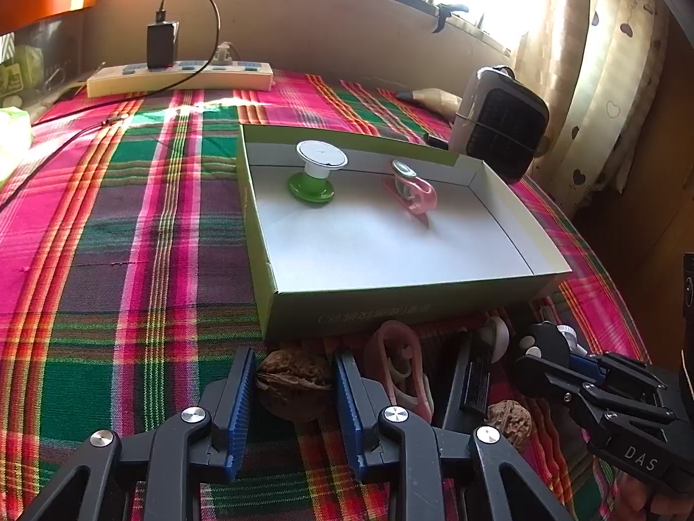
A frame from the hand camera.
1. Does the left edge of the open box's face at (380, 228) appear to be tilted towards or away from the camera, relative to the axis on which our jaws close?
Towards
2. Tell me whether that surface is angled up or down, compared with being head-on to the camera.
Up
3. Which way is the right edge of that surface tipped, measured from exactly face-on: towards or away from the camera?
Away
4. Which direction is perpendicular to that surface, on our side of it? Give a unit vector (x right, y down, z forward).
[0.31, -0.64, -0.70]
